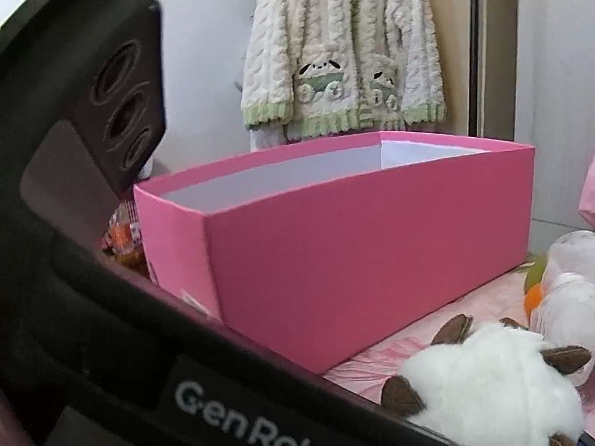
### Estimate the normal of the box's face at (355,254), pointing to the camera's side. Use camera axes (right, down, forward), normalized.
x=0.52, y=0.17, z=-0.84

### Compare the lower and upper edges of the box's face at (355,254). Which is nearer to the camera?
Upper

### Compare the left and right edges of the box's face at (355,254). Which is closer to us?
Left

